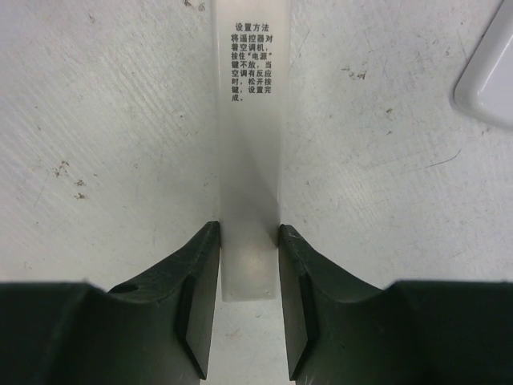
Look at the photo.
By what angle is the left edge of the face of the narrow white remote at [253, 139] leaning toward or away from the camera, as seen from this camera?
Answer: 5° toward.
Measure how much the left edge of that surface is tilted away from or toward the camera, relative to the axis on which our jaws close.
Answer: 5° toward.
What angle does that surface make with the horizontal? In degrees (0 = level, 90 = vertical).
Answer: 1°.
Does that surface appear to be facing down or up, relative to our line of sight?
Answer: Down.
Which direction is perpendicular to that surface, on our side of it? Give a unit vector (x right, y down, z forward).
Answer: x=0.10, y=0.43, z=-0.90
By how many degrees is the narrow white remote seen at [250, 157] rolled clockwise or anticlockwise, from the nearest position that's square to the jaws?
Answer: 0°.
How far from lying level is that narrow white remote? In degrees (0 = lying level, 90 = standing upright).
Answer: 1°.
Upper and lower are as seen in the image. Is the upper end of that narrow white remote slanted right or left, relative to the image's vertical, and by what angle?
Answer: 0°.
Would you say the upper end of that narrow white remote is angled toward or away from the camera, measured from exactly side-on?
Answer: Toward.
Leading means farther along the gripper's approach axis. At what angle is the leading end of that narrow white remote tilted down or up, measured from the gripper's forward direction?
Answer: 65° up.
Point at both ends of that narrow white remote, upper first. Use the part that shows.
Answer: [250, 0] and [251, 301]
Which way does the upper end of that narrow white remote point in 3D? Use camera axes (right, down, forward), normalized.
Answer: x=0.00, y=-0.91, z=-0.42
